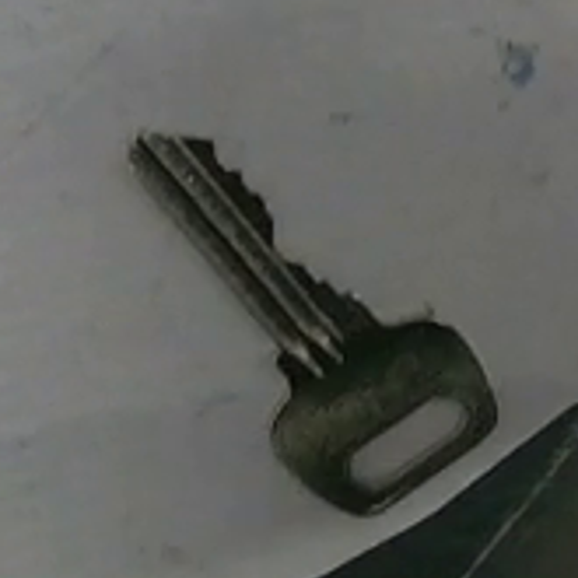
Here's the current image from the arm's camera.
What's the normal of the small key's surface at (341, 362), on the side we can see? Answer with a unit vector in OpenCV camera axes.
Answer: (0.14, 0.36, -0.92)
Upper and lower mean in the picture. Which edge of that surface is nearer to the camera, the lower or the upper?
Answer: Upper
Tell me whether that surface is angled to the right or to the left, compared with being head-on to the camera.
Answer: Right
